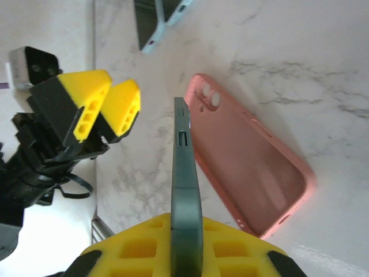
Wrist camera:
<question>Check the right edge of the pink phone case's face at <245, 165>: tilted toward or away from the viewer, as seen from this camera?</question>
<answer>toward</answer>
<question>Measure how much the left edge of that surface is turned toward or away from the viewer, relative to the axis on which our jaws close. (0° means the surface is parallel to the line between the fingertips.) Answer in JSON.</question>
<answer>{"direction": "away", "degrees": 56}</answer>
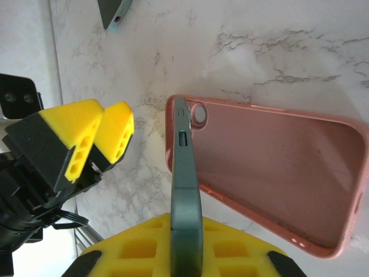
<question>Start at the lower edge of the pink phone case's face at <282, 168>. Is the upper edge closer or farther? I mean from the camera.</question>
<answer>closer</answer>
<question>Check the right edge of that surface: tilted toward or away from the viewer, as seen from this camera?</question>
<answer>toward</answer>
